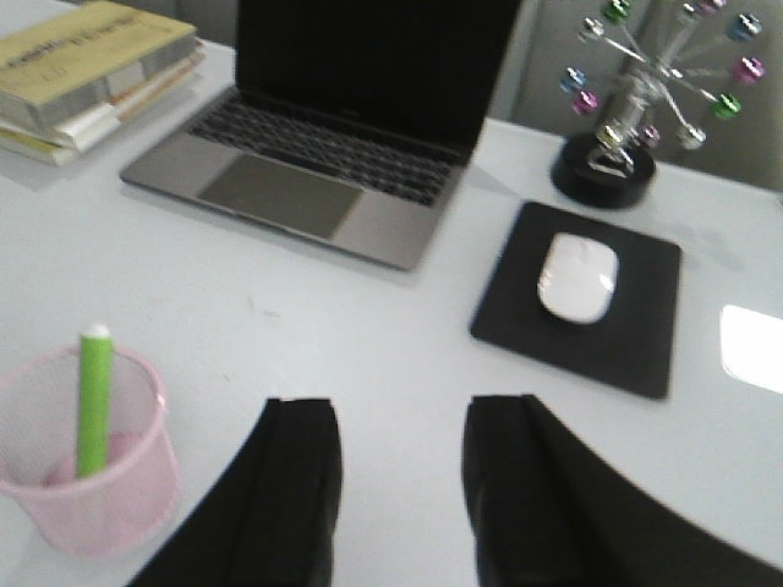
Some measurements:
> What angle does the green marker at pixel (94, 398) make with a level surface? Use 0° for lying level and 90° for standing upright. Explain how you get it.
Ends: lower (92, 476); upper (97, 324)
Axis, upper to lower (right, down, forward): x=-0.19, y=0.91, z=0.36
Up: x=0.11, y=-0.66, z=-0.74
Result: 64°
